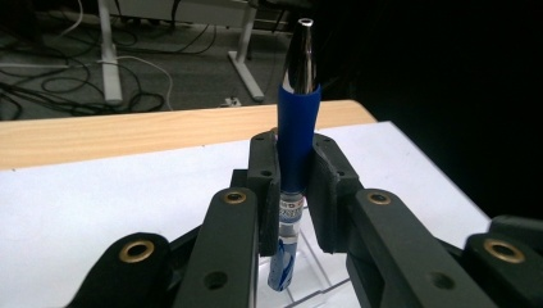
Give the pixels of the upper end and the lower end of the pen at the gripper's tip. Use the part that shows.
(x=304, y=18) and (x=284, y=291)

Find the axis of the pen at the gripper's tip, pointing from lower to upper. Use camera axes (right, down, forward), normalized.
x=0.02, y=-0.86, z=-0.51

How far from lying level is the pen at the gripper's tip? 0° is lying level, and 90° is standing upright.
69°

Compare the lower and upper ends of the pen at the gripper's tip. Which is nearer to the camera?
upper

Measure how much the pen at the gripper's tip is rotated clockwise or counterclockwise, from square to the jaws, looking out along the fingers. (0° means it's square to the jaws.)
1° CW

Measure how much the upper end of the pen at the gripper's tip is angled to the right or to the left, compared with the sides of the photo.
4° right

